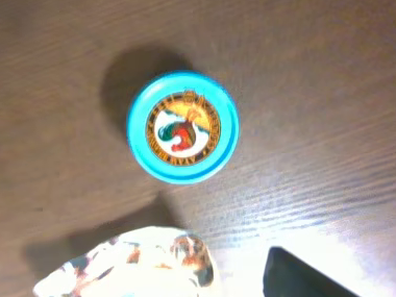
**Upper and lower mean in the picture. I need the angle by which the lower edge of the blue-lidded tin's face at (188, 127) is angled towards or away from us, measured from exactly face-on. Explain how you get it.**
Normal (right, down, forward): [0.19, 0.16, -0.97]
Result: Away by 6 degrees.

